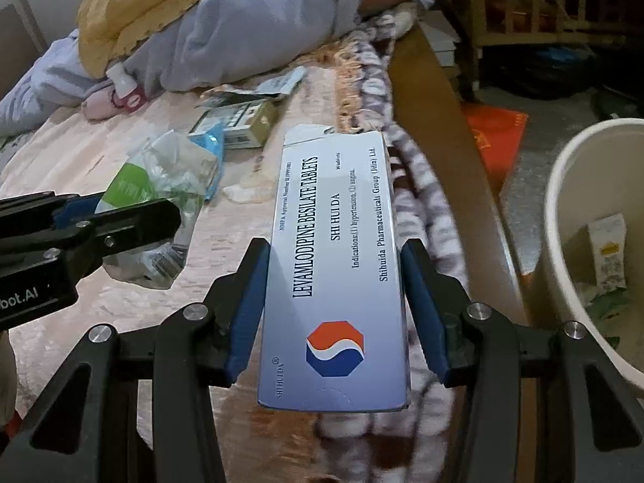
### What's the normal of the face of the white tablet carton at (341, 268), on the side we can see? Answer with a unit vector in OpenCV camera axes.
(-0.25, -0.47, -0.85)

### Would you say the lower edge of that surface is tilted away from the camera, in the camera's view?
no

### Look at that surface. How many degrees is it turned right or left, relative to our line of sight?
13 degrees left

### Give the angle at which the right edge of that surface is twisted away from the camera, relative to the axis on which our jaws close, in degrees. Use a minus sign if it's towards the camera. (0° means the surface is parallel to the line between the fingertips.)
-14

